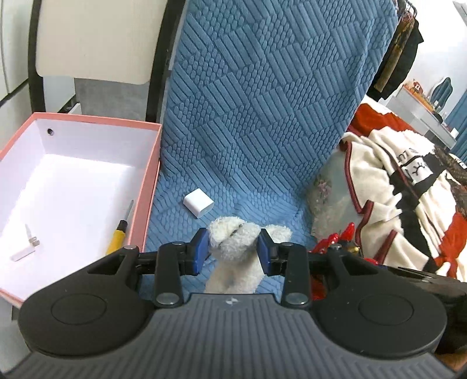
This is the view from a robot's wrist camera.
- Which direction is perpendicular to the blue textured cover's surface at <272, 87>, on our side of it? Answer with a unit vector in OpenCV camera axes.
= [0.07, 0.69, -0.72]
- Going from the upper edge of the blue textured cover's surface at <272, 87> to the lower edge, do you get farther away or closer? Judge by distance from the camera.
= farther away
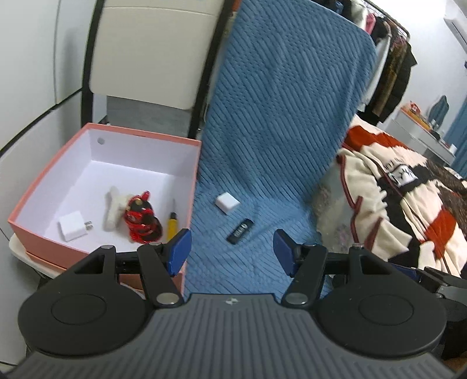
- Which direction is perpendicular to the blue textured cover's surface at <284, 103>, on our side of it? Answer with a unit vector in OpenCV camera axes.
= [0.04, 0.58, -0.81]
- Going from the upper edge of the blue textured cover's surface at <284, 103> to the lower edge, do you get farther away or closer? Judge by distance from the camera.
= farther away
